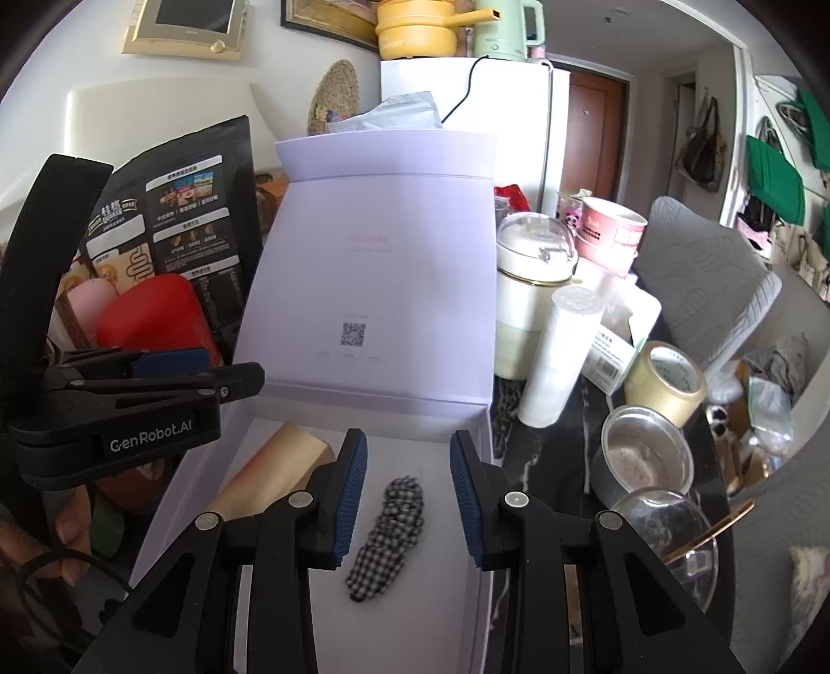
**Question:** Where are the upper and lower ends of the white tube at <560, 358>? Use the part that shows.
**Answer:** <581, 286> and <533, 428>

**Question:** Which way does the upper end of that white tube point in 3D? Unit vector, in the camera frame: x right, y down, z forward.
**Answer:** x=0.00, y=-0.81, z=-0.59

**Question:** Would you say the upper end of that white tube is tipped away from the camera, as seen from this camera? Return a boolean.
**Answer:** false

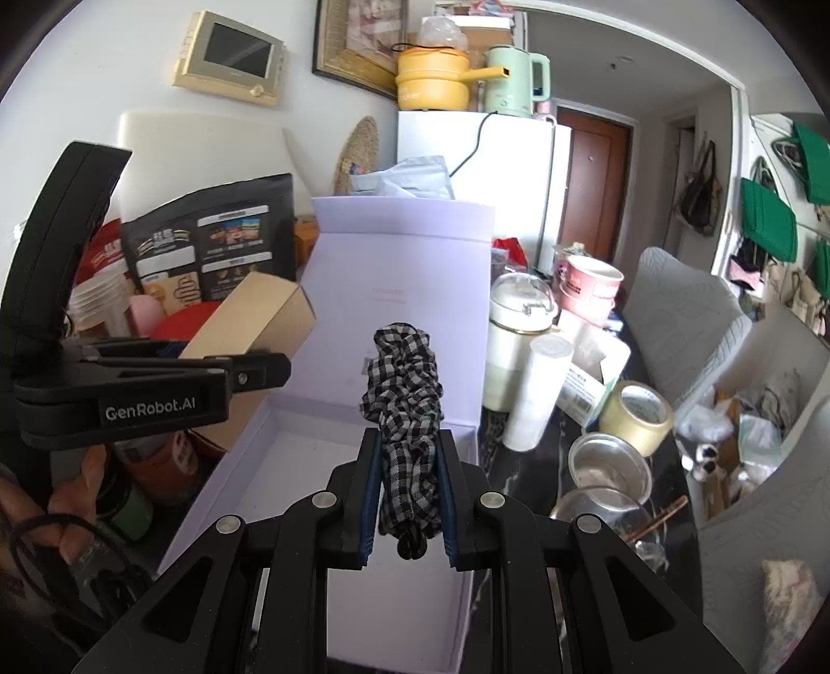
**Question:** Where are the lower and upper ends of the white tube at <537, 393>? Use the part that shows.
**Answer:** <515, 451> and <555, 334>

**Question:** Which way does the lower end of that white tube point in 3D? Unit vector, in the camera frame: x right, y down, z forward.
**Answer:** x=-0.05, y=0.87, z=0.49

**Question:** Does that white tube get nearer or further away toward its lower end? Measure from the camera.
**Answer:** further away

